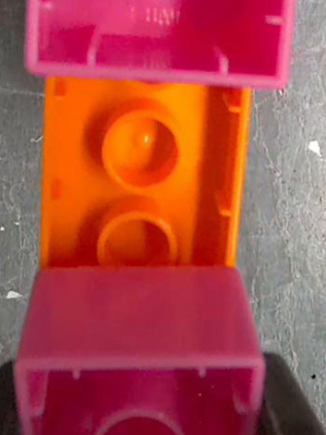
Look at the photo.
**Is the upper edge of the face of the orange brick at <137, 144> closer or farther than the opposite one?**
Closer

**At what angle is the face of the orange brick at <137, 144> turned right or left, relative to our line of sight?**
Left by 2°

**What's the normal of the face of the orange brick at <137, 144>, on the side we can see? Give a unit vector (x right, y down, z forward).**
[0.01, 0.40, -0.92]

